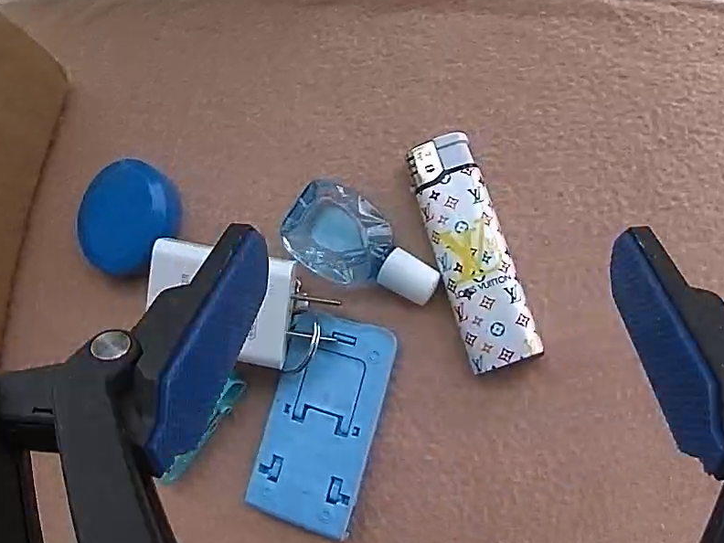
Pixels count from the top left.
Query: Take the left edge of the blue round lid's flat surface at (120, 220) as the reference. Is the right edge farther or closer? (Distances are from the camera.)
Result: closer
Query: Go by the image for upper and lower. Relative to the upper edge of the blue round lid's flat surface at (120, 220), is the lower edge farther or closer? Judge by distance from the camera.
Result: closer
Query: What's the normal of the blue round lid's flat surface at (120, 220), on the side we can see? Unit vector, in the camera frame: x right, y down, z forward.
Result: [-0.25, -0.16, -0.95]
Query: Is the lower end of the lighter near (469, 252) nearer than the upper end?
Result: yes
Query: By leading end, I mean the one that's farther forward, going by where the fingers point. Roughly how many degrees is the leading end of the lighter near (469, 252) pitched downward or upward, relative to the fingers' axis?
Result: 43 degrees up
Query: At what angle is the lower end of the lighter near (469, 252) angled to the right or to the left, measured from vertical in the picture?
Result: 18 degrees right
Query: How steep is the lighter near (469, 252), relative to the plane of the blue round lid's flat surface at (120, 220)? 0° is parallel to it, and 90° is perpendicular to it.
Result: 2 degrees
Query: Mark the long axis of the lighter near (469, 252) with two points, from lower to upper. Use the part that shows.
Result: (508, 366) and (432, 138)
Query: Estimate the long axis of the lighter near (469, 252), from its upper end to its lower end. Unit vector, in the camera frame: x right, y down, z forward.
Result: [0.23, 0.94, -0.25]
